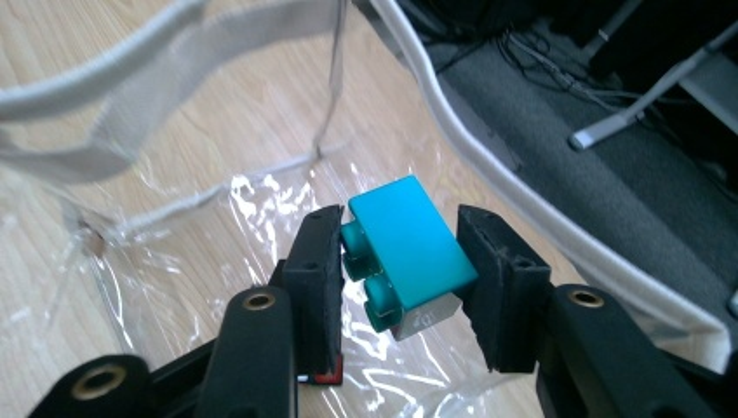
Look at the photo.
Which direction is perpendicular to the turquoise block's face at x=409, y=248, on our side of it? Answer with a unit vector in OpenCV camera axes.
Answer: x=-0.02, y=-0.52, z=-0.85
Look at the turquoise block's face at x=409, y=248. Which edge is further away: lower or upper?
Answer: Upper.
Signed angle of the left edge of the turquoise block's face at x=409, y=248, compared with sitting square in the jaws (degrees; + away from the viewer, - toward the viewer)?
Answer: 2
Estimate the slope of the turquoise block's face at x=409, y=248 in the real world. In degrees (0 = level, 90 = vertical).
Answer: 16°.
